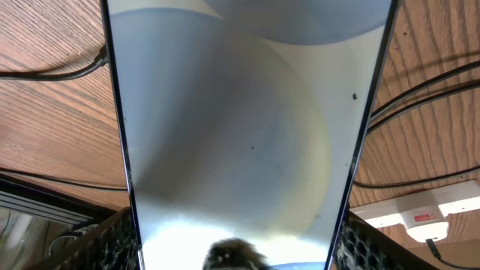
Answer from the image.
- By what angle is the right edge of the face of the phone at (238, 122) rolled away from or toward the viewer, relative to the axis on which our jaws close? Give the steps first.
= Normal (right, down, forward): [-0.02, 0.37, -0.93]
Line between the fingertips: [1.00, 0.01, 0.00]
Result: toward by 1 degree
